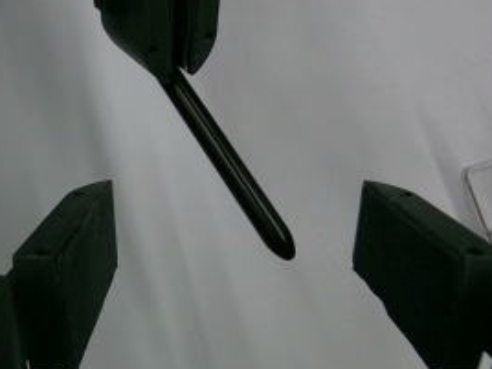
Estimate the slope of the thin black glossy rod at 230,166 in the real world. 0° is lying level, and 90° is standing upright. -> 10°
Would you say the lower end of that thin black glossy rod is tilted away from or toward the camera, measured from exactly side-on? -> toward
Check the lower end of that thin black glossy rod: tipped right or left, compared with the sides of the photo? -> right
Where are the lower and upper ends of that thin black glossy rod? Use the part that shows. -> 291,258 and 169,75
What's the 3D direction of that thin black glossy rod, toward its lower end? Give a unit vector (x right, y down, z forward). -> [0.54, 0.82, -0.19]
